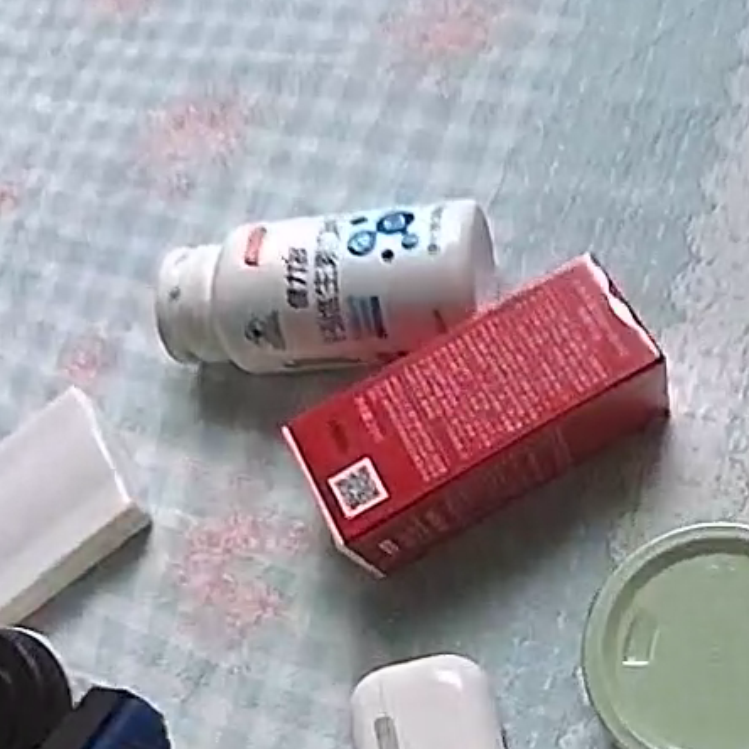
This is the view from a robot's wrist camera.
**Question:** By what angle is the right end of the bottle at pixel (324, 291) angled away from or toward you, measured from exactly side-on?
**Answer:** 21° toward

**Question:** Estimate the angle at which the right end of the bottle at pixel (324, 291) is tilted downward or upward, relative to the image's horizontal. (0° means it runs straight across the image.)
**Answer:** 10° up

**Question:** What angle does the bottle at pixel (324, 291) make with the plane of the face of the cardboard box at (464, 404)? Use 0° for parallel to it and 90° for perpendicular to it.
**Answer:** 4°

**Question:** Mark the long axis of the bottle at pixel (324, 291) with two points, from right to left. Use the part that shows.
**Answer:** (495, 262) and (155, 323)

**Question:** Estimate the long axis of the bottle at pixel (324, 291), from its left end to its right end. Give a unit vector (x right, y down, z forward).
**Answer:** [0.94, -0.14, -0.31]

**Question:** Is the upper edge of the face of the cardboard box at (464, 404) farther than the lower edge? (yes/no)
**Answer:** yes

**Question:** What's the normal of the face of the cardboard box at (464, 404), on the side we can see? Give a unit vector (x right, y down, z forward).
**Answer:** [-0.28, -0.37, -0.88]

